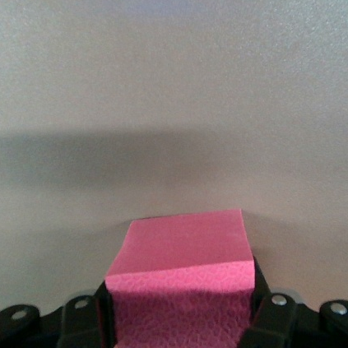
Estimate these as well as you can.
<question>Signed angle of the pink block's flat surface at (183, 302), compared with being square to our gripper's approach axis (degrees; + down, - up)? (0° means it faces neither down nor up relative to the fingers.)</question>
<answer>2</answer>
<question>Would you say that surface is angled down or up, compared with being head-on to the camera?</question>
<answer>Down.</answer>
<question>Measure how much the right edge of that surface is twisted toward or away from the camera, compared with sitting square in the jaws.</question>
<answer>0°.</answer>
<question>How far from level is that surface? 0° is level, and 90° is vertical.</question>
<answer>6°.</answer>
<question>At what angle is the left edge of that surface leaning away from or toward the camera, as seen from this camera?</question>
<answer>Away by 4°.</answer>
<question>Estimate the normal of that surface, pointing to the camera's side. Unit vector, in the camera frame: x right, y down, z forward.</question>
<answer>x=-0.10, y=0.21, z=-0.97</answer>
